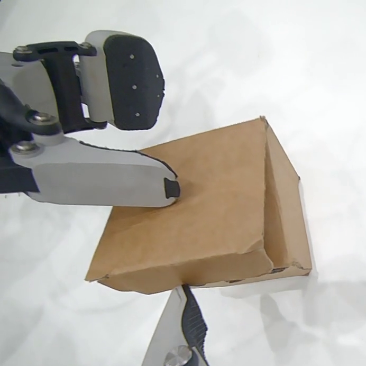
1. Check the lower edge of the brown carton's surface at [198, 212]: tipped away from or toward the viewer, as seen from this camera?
toward the viewer
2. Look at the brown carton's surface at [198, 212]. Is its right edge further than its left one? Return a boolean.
false
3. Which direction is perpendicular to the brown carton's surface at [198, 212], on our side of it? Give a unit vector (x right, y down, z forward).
[-0.55, -0.62, -0.56]
